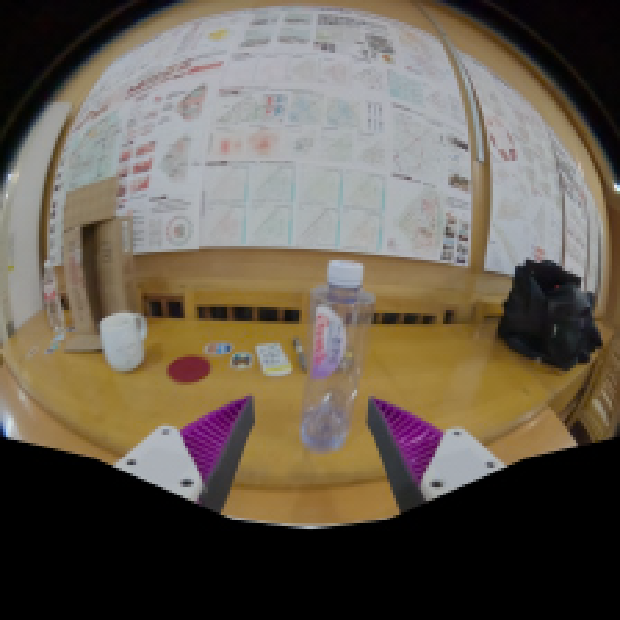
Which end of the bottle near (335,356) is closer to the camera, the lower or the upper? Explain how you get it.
Ends: upper (346,261); lower (321,451)
Axis, lower to upper (right, down, forward): x=0.06, y=-0.94, z=-0.33
Result: the upper end
